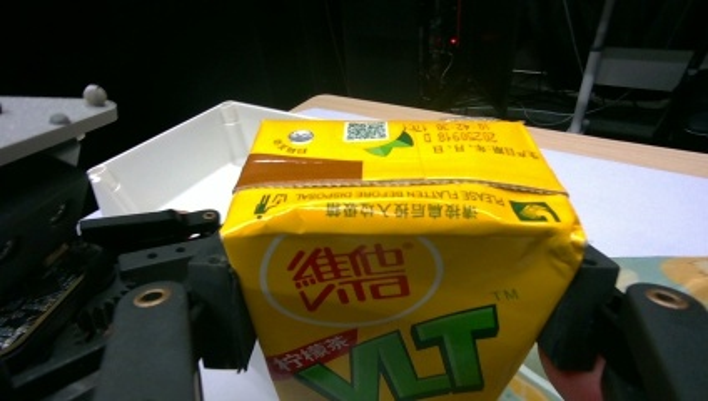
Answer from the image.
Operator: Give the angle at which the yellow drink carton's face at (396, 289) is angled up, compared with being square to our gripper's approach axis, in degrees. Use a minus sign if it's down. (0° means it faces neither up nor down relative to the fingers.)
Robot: -14
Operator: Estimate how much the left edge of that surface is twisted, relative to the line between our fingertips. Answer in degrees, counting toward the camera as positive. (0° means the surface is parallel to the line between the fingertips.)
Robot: -2
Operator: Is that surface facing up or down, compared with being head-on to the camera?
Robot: down
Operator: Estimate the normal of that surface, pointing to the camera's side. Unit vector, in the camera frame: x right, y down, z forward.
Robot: [-0.03, 0.52, -0.85]
